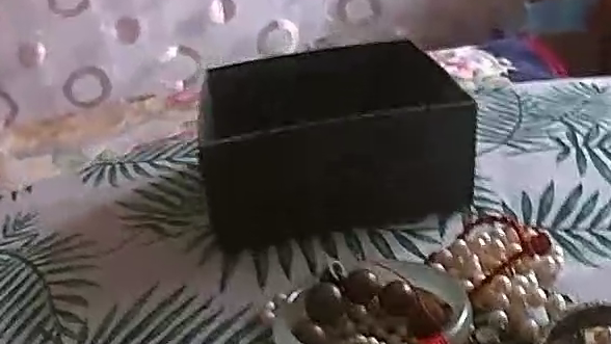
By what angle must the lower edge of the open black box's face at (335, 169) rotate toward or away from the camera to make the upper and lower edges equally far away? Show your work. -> Normal (right, down, forward): (0.12, 0.43, -0.89)
Result: Turn it 26 deg toward the camera.
